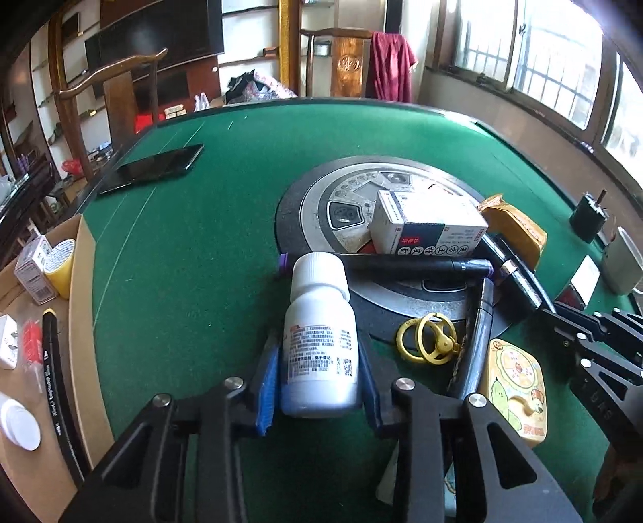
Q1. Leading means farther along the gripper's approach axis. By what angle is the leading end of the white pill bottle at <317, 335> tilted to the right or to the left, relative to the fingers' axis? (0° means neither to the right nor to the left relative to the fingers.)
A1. 2° right.

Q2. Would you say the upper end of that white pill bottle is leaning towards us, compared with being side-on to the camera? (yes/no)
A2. No.

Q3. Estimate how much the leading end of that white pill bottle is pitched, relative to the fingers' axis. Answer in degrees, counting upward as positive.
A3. 35

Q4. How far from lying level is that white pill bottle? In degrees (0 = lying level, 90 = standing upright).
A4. 2°.

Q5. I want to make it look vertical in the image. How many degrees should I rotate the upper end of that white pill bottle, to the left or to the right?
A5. Turn it 2° left.

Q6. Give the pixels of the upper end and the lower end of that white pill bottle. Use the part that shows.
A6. <320, 252> and <315, 418>

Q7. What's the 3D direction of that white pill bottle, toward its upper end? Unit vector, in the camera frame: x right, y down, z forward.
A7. (0.02, -0.75, 0.67)

